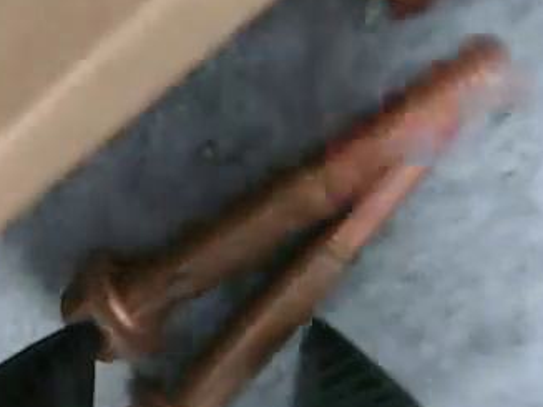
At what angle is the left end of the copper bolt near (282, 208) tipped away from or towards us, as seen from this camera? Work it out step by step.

Ends: left (78, 341); right (512, 59)
Axis, right to left (right, down, forward): [-0.83, 0.55, -0.07]
Result: towards by 5°

